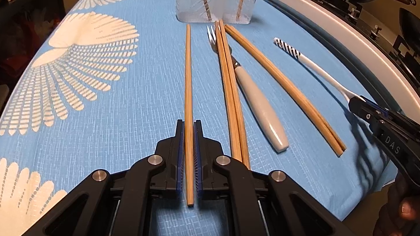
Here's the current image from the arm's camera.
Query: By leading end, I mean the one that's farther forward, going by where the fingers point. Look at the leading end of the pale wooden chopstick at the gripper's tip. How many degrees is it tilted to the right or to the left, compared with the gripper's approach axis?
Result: 0°
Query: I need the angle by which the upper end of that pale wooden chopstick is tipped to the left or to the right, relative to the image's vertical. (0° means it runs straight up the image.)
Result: left by 1°
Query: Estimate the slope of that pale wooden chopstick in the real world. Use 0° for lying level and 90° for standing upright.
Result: 4°
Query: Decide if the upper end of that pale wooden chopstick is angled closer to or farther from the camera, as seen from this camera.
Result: farther
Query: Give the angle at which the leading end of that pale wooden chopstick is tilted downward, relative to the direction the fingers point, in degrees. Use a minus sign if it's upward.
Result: -23
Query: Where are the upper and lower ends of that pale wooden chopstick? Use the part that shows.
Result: 187,24 and 190,205
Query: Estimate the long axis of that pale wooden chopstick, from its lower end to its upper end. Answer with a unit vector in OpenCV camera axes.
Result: (-0.09, -0.77, 0.63)
